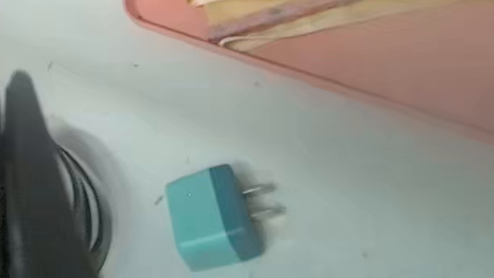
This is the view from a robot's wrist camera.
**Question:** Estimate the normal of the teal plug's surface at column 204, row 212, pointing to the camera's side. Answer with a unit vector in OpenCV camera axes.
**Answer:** [-0.30, -0.50, -0.81]

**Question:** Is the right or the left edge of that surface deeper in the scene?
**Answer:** The left edge.

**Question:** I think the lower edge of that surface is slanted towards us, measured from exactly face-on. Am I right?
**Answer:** Yes.

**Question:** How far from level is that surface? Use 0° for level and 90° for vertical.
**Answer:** 2°.

